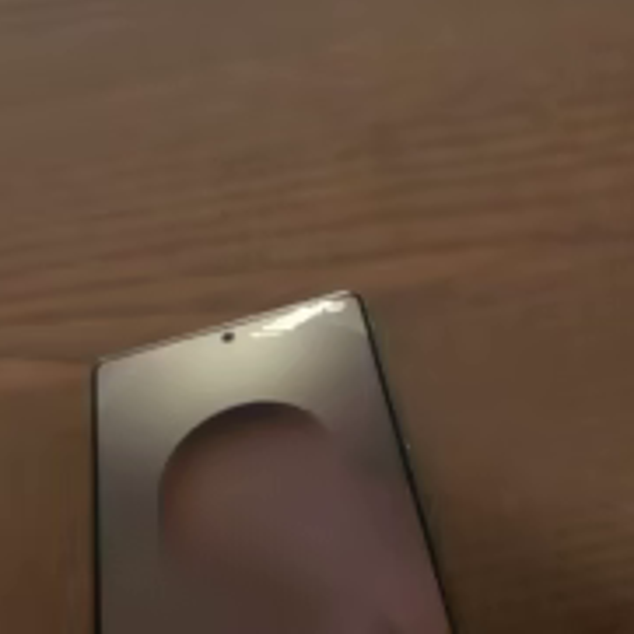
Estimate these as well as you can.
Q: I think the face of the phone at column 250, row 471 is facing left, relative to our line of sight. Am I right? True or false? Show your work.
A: Normal (right, down, forward): x=-0.16, y=-0.66, z=-0.74
Result: True.
